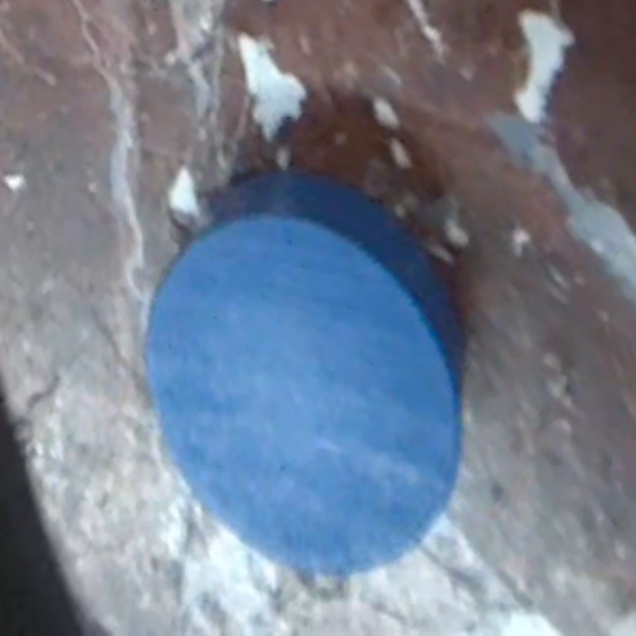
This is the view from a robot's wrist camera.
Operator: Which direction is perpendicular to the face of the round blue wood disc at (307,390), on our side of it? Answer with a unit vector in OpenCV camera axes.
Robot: [-0.13, 0.32, -0.94]
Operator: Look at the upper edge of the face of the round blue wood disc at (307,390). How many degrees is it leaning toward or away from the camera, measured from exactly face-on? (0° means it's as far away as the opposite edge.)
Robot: toward by 21 deg
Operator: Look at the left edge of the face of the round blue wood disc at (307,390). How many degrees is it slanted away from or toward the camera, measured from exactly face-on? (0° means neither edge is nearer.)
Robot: away by 9 deg
